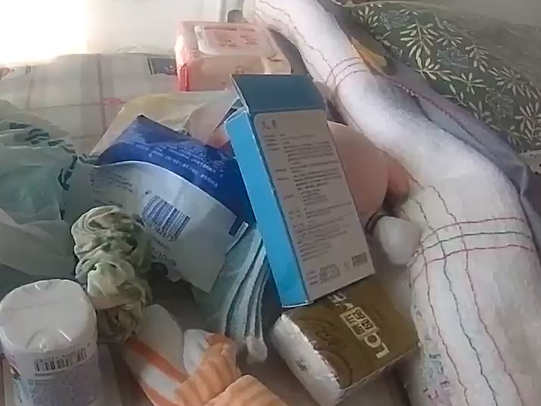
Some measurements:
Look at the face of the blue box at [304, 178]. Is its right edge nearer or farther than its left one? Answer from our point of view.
farther
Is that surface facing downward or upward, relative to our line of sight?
upward
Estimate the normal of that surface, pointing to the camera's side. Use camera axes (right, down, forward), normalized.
(0.65, -0.29, -0.70)
